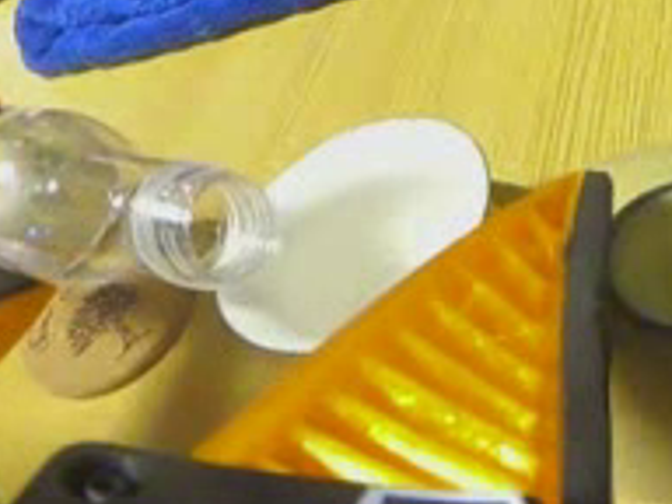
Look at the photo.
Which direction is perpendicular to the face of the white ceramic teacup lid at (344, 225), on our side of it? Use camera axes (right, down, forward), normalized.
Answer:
x=-0.58, y=-0.44, z=-0.69
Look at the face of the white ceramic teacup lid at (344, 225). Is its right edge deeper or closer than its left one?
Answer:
Closer
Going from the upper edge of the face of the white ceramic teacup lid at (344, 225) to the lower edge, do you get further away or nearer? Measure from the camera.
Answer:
Nearer
